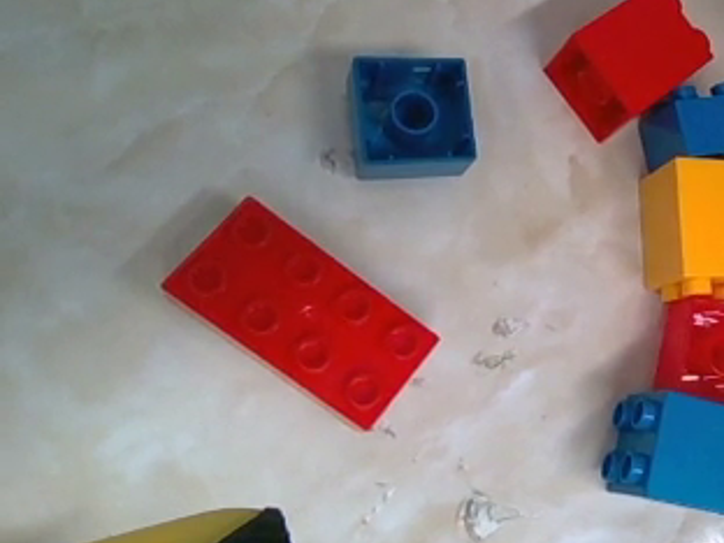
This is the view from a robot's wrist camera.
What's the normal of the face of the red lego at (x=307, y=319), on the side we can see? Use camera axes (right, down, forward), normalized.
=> [0.08, -0.15, -0.99]
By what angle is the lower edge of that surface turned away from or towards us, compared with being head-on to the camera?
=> 6° towards us.
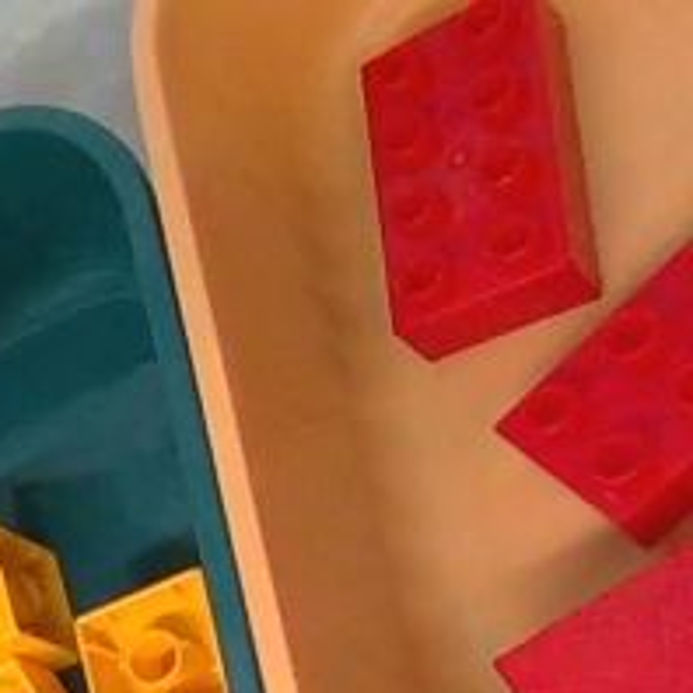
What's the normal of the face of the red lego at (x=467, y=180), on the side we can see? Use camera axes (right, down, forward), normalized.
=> [-0.33, -0.35, -0.88]
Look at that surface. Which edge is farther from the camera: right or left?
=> The left edge.
